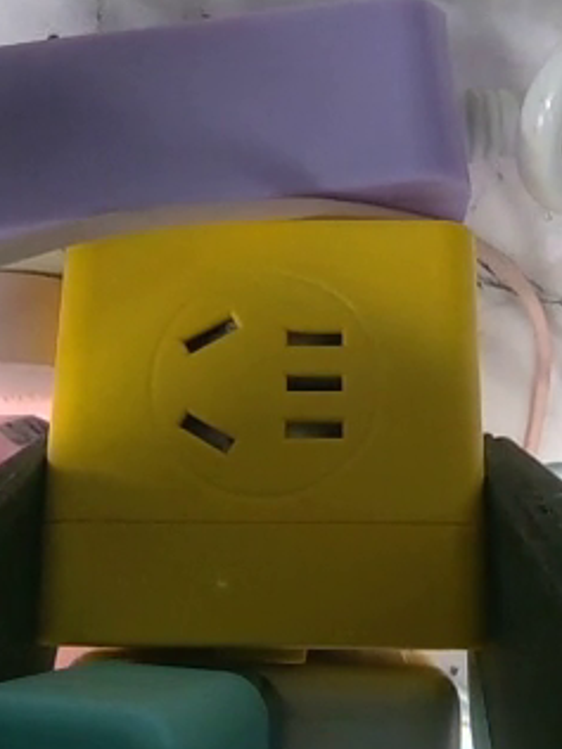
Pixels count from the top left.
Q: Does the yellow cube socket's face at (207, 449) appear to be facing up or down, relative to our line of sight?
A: up
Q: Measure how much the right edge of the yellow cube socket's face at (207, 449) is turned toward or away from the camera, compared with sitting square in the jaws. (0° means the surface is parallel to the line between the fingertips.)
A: 1° toward
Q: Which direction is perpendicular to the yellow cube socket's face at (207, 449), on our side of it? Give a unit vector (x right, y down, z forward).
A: x=-0.06, y=-0.22, z=-0.97
